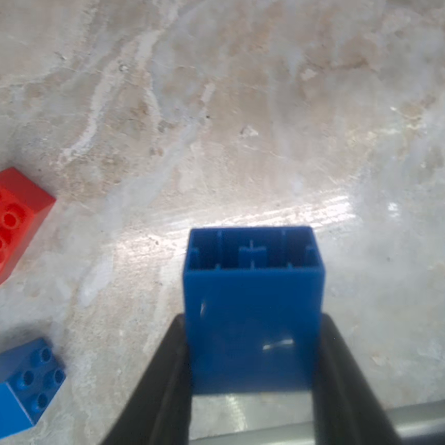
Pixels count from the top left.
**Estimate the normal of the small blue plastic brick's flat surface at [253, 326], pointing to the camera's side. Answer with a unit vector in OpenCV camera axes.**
x=-0.07, y=0.46, z=-0.89

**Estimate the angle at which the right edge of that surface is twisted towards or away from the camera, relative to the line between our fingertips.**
0°

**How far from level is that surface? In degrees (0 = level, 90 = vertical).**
5°

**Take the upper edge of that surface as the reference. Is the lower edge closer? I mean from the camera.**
No

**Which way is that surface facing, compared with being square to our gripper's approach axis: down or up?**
Up

